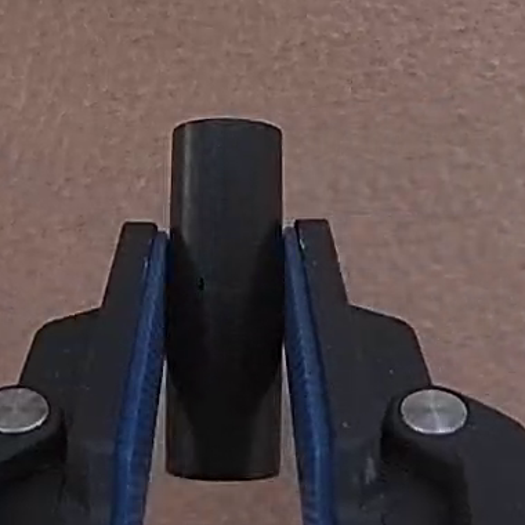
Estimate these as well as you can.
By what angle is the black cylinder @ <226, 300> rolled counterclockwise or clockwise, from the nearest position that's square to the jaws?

3° CW

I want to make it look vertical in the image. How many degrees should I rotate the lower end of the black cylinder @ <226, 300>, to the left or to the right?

turn it 3° right

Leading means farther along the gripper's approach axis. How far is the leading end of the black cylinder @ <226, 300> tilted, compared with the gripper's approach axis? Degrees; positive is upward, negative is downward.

58

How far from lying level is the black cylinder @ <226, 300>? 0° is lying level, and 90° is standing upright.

10°

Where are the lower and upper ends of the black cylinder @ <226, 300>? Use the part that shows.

<217, 480> and <234, 119>

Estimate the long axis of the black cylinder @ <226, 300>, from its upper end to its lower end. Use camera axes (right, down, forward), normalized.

(-0.04, 1.00, -0.02)

